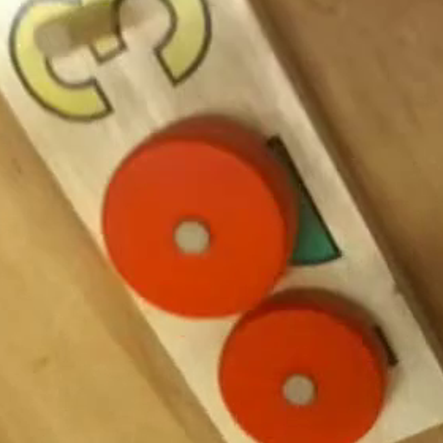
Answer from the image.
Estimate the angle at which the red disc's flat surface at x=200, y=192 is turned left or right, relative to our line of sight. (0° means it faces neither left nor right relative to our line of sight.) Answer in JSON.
{"direction": "left", "degrees": 12}

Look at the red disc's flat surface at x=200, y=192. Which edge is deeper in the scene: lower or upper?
The lower edge

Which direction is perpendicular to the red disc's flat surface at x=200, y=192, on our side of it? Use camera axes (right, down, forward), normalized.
(-0.19, 0.32, -0.93)

